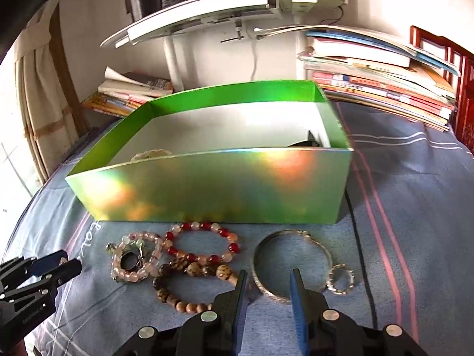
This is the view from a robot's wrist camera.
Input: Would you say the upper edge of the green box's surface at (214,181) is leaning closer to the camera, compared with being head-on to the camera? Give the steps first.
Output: Normal (right, down, forward): (-0.17, 0.63, -0.75)
Result: yes
